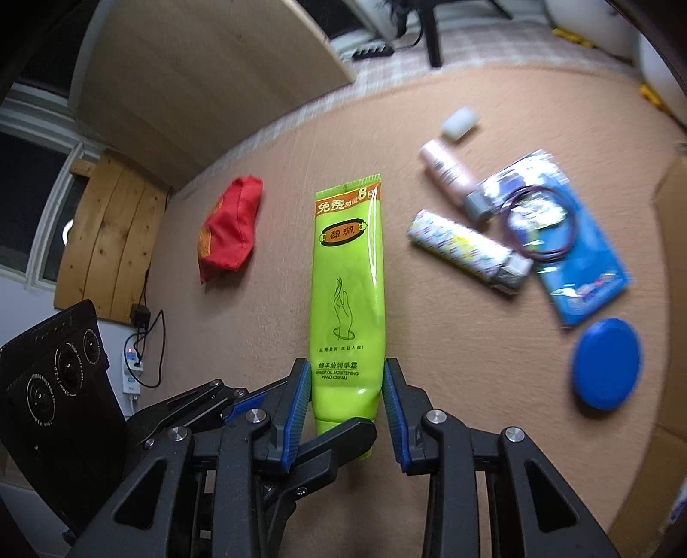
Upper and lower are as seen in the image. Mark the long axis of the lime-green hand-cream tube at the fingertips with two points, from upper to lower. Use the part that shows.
(349, 173) and (344, 435)

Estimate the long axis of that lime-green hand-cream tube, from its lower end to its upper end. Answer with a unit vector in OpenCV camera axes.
[0.02, -0.97, 0.25]

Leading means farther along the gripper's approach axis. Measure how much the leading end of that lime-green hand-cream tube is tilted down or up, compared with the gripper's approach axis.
Up by 65 degrees.

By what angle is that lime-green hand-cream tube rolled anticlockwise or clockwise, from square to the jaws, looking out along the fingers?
Clockwise by 1 degree.

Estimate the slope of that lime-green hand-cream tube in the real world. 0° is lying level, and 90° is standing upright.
2 degrees.

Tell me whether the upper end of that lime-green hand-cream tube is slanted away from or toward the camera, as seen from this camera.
Away.

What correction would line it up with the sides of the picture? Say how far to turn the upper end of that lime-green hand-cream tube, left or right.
Turn it left by 1 degree.

